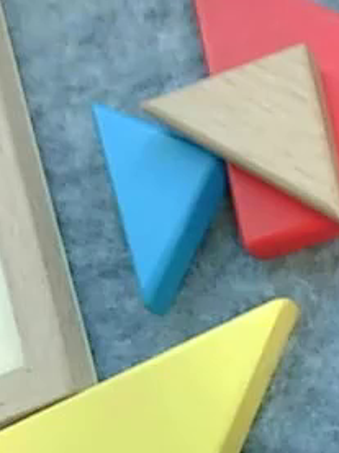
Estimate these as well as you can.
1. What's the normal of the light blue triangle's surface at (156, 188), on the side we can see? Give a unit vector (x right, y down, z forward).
(-0.49, -0.33, -0.81)
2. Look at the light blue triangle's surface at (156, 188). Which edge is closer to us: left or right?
Right
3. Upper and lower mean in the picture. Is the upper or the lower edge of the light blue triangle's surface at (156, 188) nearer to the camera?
Lower
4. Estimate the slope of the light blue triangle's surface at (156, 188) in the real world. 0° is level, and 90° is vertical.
1°
